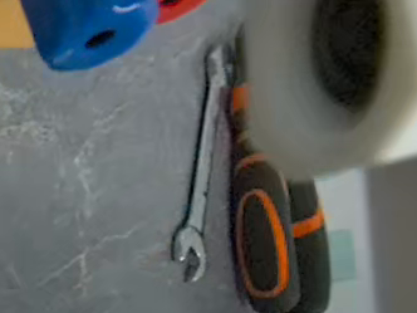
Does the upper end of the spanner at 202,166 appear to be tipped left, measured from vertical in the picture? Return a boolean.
False
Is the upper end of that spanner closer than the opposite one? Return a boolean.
False
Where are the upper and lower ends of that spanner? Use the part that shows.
223,41 and 182,282
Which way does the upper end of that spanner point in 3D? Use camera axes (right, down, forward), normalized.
[0.04, -0.74, 0.67]
